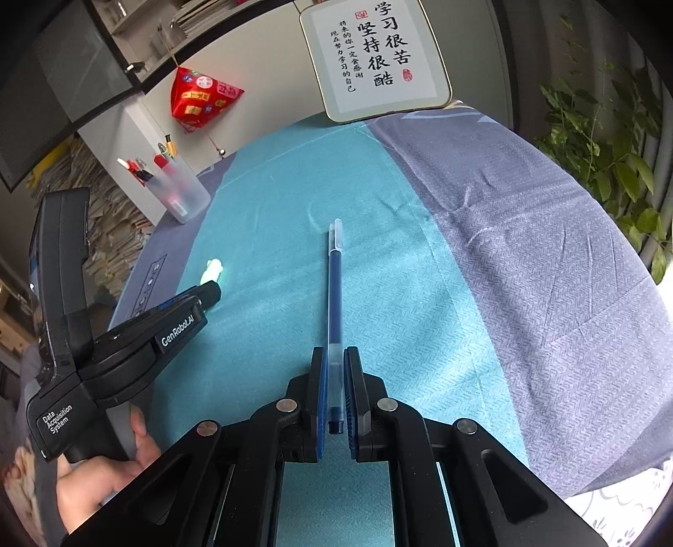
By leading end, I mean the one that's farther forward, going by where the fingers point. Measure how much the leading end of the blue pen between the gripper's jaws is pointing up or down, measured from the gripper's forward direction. Up by 37 deg
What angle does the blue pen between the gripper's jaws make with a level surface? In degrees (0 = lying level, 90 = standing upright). 2 deg
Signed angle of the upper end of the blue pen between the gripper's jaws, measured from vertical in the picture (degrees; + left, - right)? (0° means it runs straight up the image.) 0
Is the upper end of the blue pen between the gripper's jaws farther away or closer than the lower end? Farther away
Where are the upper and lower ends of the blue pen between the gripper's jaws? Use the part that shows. (334, 219) and (335, 434)
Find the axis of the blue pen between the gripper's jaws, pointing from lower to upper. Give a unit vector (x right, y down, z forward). [-0.01, -0.75, 0.66]
